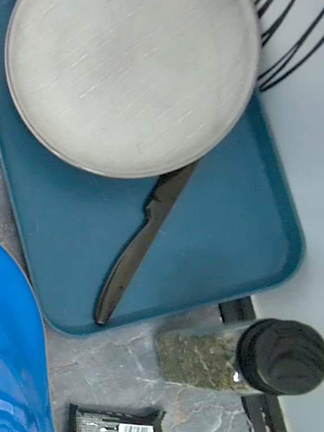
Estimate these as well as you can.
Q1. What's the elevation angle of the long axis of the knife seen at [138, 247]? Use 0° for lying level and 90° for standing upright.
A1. 0°

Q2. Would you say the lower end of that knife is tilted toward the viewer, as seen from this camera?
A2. yes

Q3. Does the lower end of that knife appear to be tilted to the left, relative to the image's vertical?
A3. yes

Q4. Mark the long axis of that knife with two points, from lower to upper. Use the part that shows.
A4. [96, 323] and [186, 158]

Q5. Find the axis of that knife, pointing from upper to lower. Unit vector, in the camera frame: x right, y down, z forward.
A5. (-0.37, 0.81, -0.46)

